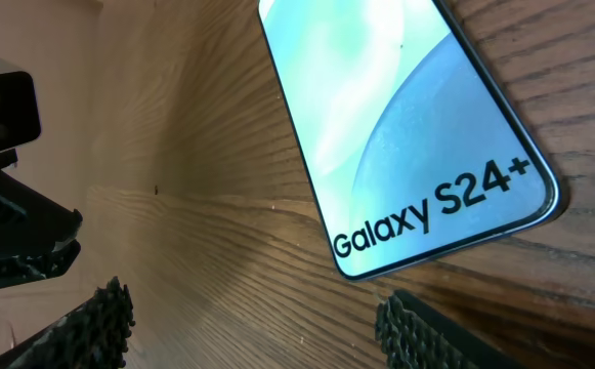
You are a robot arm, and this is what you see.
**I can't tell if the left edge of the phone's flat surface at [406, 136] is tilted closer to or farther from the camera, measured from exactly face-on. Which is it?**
Farther.

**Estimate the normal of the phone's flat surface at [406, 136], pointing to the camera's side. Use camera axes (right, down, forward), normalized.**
(-0.75, -0.04, -0.66)

